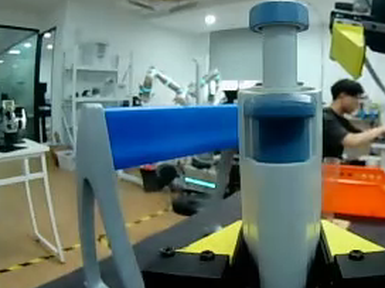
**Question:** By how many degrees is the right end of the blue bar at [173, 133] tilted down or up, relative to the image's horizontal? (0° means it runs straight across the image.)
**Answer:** Up by 5°.

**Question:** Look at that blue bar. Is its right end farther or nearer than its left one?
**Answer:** Farther.

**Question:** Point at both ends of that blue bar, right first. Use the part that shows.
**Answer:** [239, 127] and [107, 138]

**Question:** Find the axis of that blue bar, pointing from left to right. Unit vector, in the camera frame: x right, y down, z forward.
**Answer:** (0.71, -0.10, 0.69)

